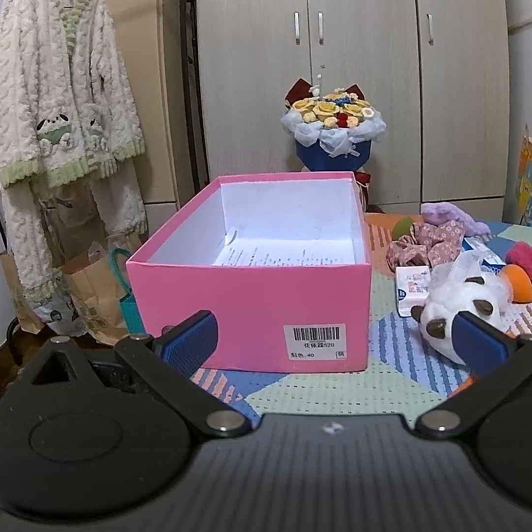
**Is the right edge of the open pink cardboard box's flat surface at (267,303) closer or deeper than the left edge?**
closer

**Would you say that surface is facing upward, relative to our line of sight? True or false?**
false

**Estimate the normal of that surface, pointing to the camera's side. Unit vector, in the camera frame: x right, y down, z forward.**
x=-0.18, y=0.48, z=-0.86

